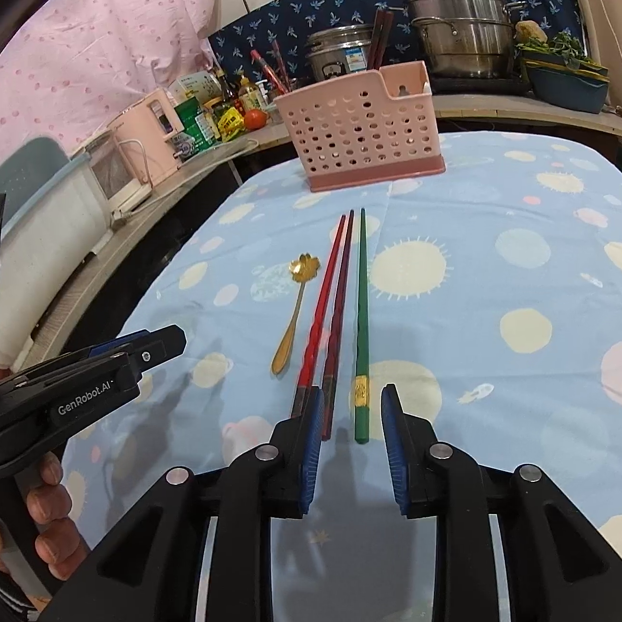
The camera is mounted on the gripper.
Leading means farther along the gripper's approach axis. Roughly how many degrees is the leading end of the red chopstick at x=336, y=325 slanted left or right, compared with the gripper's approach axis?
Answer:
Right by 4 deg.
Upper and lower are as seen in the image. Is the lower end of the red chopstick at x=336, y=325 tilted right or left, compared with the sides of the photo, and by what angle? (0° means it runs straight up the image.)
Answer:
Left by 7 deg.
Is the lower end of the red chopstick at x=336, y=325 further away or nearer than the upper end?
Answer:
Nearer.
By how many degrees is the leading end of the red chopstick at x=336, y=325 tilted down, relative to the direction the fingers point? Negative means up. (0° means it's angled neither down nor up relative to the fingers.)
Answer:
-35
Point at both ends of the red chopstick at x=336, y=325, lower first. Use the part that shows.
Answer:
x=323, y=440 and x=351, y=210
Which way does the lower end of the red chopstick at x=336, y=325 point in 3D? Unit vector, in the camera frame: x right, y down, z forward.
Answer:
(-0.15, 0.74, -0.66)
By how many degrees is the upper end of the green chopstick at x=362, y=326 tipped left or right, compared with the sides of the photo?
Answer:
0 deg.
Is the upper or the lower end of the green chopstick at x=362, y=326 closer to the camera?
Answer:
Lower.
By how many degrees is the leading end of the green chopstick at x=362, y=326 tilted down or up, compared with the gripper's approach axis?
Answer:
Up by 35 deg.
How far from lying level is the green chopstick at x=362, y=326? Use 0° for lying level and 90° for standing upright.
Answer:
1 deg.
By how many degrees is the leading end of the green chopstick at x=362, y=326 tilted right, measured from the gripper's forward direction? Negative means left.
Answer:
2
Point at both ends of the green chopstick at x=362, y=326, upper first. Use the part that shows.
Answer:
x=363, y=209 and x=361, y=443
